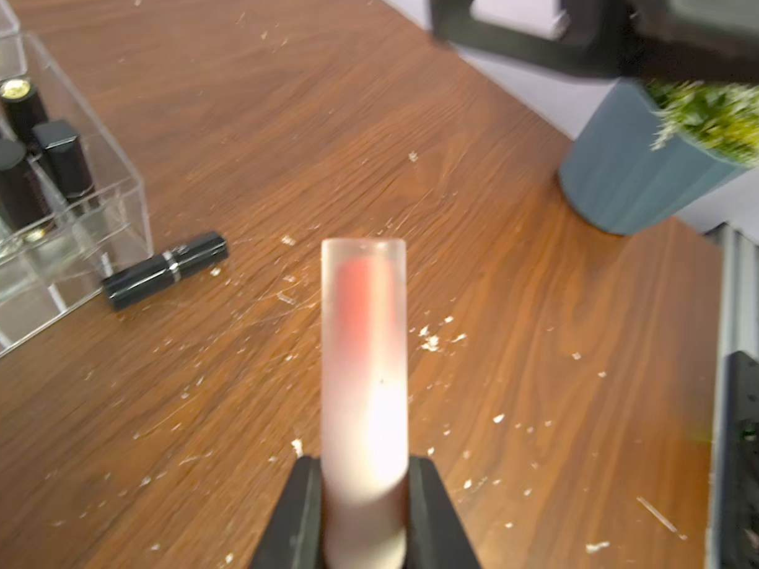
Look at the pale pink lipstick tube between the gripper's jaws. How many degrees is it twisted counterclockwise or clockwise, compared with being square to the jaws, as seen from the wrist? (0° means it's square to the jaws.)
0°.
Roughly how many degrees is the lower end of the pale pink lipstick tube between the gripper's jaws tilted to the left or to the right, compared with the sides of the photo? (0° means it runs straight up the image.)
0°.
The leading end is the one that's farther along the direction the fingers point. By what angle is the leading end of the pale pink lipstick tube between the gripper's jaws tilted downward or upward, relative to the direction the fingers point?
Up by 55°.
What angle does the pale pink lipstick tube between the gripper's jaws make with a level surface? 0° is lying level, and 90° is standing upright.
27°.
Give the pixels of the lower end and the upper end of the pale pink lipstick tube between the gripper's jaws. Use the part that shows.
<366, 568> and <365, 239>
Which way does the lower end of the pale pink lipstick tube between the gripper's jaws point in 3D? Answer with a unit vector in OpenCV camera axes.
x=0.00, y=1.00, z=-0.02
